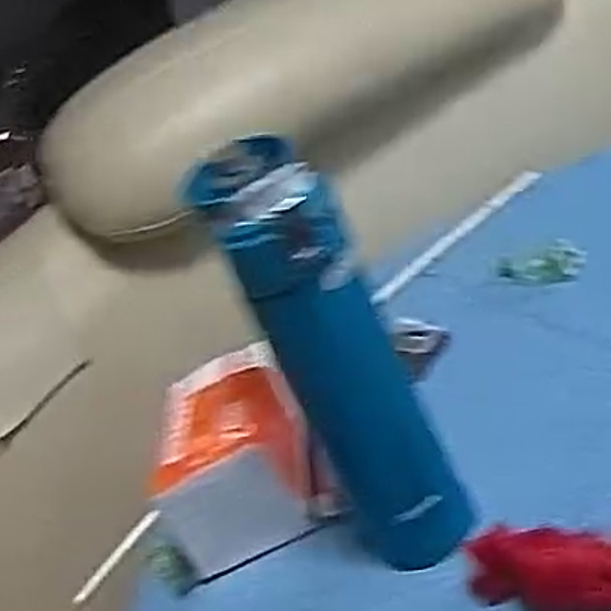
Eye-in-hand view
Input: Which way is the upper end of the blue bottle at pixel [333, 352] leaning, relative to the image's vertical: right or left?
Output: left
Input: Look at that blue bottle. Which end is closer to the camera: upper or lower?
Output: the upper end
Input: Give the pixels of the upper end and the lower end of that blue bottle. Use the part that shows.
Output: [249, 135] and [439, 560]
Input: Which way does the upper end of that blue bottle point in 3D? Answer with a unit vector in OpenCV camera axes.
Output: x=-0.40, y=-0.83, z=-0.38
